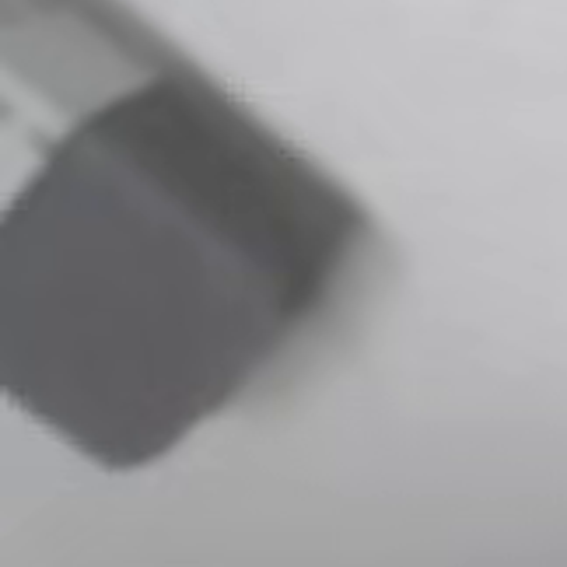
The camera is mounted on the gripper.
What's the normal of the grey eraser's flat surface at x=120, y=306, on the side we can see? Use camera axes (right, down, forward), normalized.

[-0.33, 0.21, -0.92]

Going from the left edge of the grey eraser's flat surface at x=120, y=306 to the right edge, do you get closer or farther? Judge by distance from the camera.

Closer.

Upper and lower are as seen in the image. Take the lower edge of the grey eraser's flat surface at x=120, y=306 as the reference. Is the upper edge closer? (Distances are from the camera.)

Yes.

